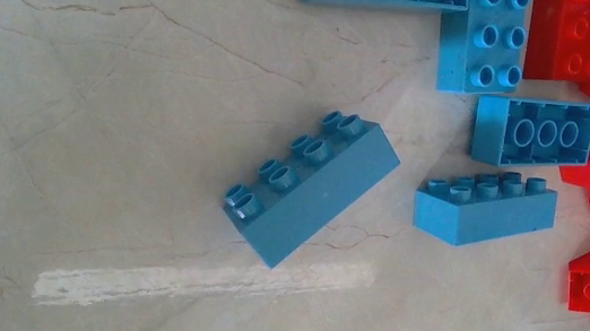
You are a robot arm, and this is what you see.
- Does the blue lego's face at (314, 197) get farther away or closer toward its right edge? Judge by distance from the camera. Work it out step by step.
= Normal (right, down, forward): [0.32, 0.17, -0.93]
Result: farther away
